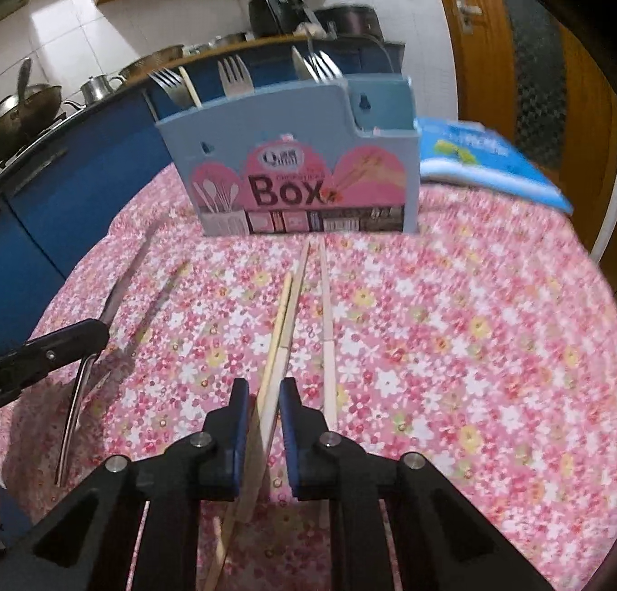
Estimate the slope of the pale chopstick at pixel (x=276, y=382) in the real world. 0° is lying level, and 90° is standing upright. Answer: 1 deg
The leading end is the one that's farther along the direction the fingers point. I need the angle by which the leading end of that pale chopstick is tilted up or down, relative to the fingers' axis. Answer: 40 deg up
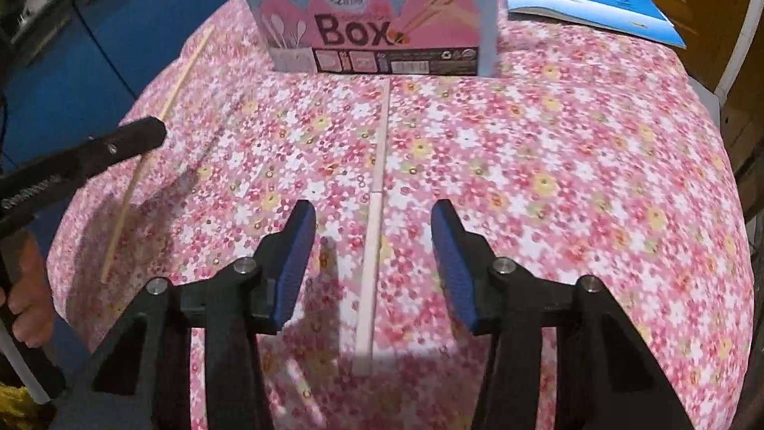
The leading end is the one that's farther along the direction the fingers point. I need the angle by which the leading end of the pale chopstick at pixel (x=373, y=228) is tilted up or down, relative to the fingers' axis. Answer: 37 deg up
